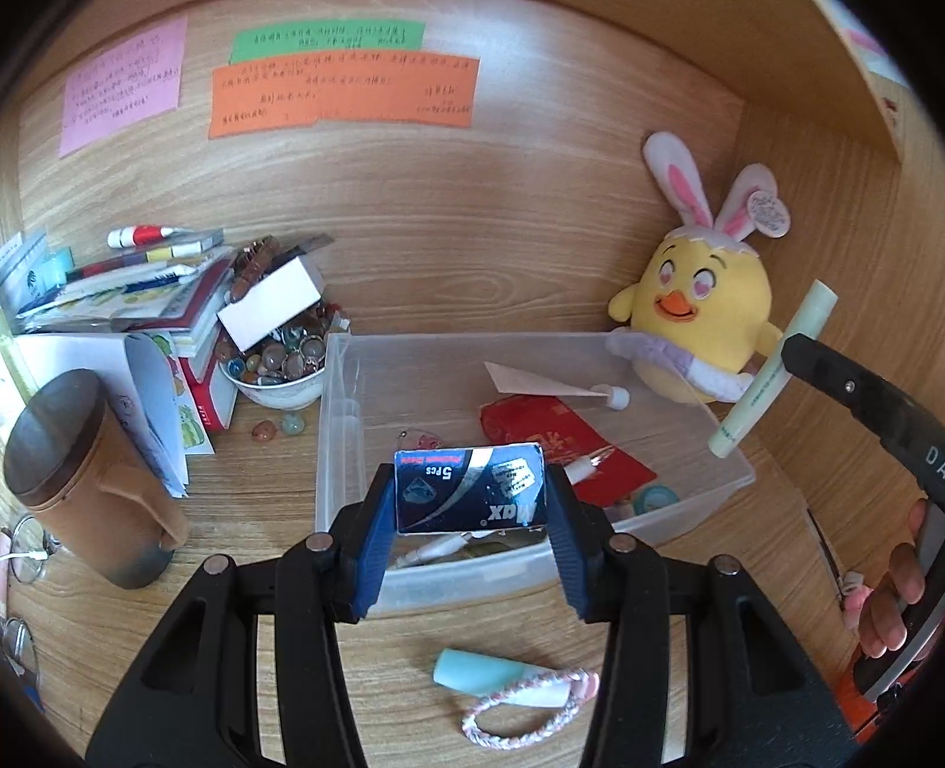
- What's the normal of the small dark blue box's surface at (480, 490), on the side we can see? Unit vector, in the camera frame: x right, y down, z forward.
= (0.02, -0.27, -0.96)
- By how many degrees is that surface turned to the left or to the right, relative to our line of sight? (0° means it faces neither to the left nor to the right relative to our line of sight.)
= 2 degrees to the right.
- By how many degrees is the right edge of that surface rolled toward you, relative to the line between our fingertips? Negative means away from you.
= 0
